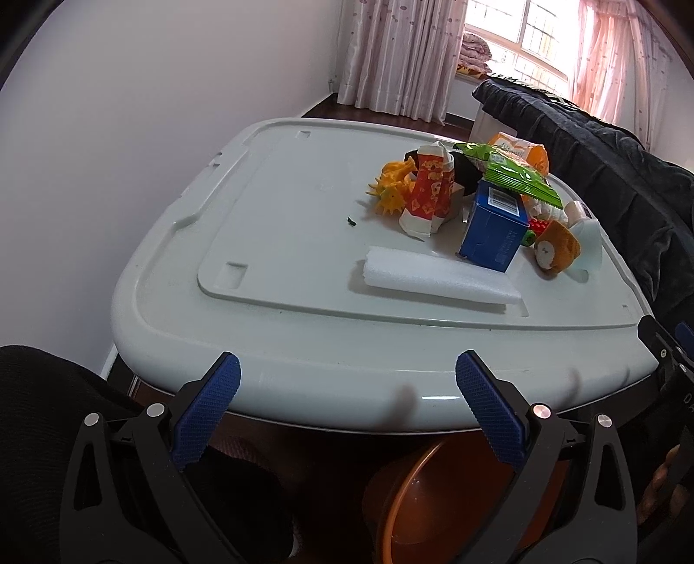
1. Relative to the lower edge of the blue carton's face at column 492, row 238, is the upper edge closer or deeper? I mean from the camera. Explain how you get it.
Normal (right, down, forward): [-0.47, 0.60, -0.65]
Result: closer
